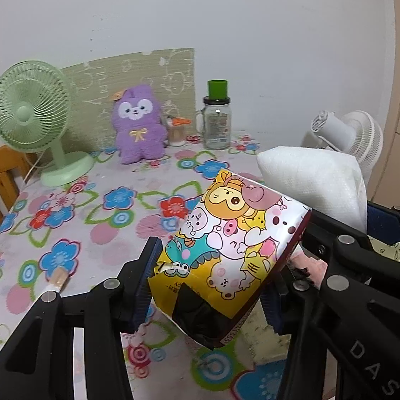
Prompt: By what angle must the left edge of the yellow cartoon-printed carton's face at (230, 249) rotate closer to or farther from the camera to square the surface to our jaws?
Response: Turn it closer to the camera by 22°

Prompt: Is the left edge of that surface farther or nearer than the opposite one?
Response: Farther

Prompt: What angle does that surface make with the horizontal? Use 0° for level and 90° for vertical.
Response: 32°

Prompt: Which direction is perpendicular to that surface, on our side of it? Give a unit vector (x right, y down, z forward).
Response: (-0.38, -0.41, -0.83)

